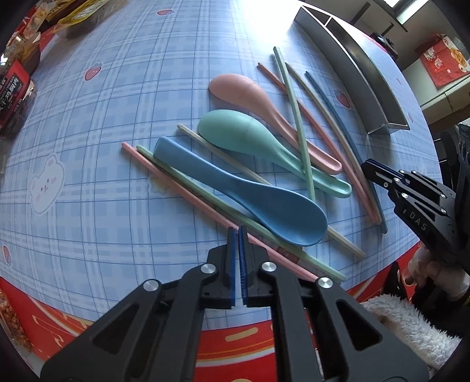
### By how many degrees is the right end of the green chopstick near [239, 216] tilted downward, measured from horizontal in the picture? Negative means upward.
33

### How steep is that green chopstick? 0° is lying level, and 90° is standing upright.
1 degree

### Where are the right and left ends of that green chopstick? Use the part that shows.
[345, 279] and [136, 146]

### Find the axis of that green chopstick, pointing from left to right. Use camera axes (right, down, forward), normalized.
[0.84, 0.55, 0.05]

